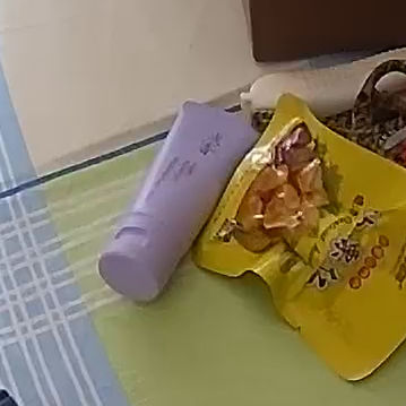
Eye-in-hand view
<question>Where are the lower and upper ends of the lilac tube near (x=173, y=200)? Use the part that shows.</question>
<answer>(x=121, y=296) and (x=226, y=104)</answer>
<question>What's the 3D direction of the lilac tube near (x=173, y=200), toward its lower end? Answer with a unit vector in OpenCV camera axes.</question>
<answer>x=-0.34, y=0.66, z=-0.67</answer>
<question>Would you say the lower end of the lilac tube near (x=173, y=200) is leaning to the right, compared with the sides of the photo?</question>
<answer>No.</answer>
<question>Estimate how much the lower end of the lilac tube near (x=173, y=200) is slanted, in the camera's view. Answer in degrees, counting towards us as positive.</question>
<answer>42</answer>
